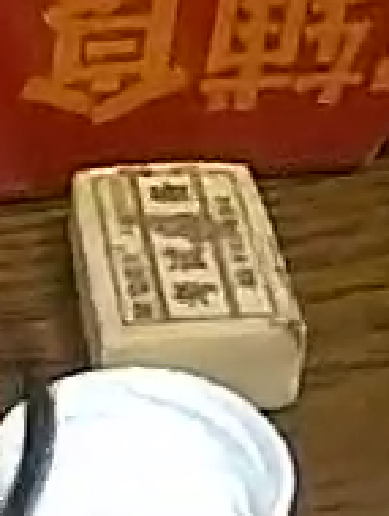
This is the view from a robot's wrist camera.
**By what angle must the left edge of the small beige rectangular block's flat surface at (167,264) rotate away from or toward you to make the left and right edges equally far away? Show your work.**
Normal (right, down, forward): [0.08, -0.77, -0.63]
Result: Turn it 6° away from me

